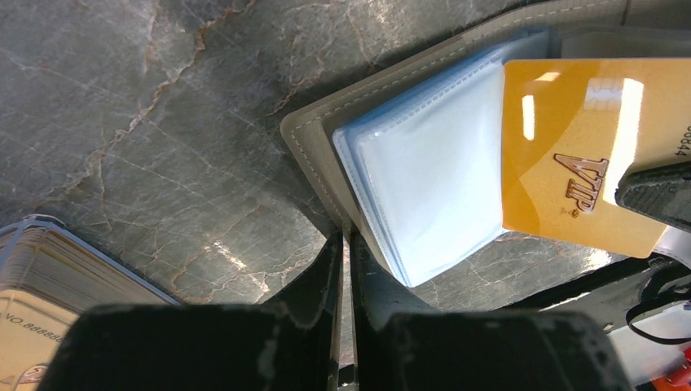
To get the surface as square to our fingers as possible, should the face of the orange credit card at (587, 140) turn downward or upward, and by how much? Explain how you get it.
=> Normal (right, down, forward): (-0.45, 0.68, -0.59)
Fingers: (0.01, -0.77, 0.64)
Result: turn it downward by 1 degree
